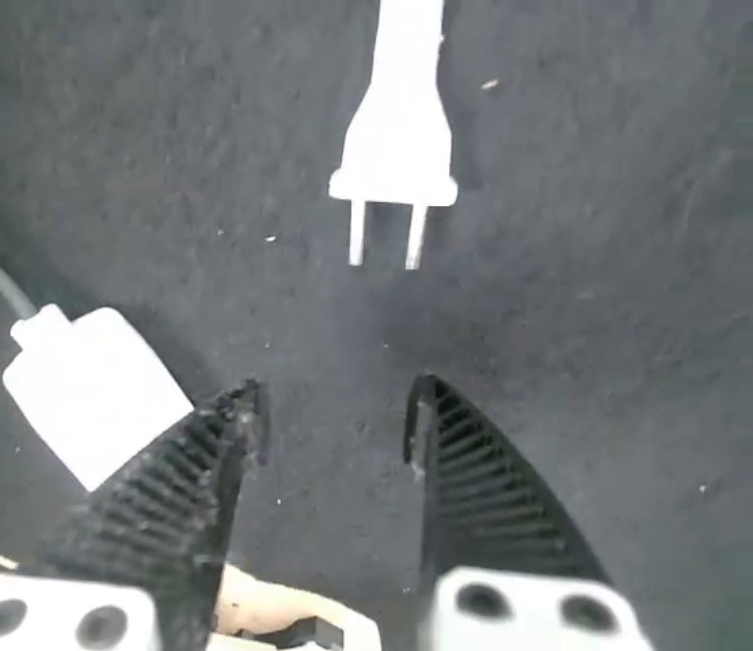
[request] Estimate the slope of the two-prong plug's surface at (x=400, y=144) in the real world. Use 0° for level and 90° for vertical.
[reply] 14°
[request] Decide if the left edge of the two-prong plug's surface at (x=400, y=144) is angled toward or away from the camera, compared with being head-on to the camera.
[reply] toward
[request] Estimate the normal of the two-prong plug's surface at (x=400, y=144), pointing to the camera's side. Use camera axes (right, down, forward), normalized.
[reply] [0.11, 0.30, -0.95]
